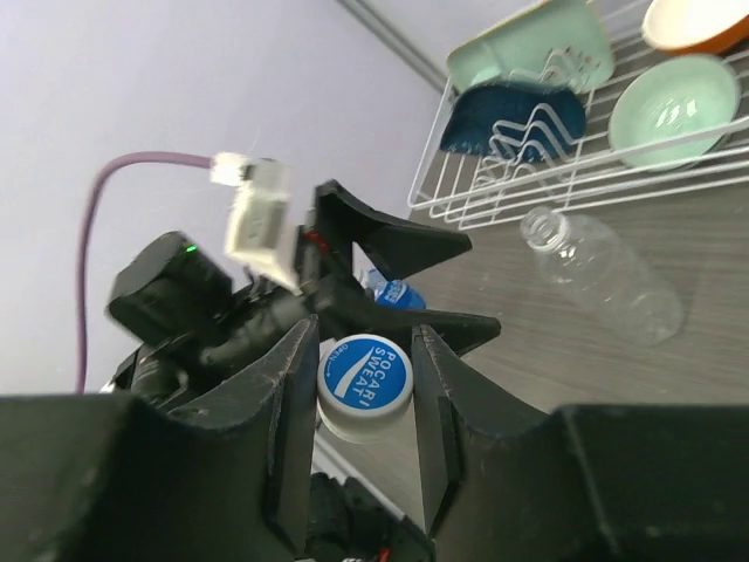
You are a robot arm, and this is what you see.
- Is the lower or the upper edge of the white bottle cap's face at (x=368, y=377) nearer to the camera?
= The lower edge
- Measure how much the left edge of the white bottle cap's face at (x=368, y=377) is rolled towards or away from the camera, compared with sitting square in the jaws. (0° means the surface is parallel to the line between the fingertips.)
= 7 degrees towards the camera
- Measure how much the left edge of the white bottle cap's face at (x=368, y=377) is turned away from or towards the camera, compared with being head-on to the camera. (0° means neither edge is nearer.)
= 7 degrees towards the camera
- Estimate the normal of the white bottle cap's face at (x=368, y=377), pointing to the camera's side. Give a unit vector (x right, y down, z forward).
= [0.12, -0.67, -0.73]
